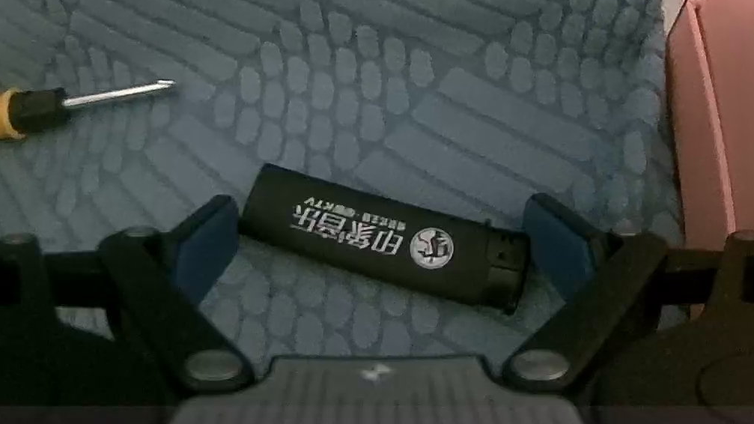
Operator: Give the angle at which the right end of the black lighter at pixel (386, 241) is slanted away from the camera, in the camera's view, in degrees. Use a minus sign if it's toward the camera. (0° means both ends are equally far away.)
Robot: -6
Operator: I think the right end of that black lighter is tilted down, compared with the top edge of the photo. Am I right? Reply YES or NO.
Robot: YES
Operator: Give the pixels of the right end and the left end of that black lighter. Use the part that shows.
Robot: (525, 278) and (248, 196)
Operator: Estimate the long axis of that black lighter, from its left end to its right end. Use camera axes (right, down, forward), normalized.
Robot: [0.95, 0.28, -0.12]
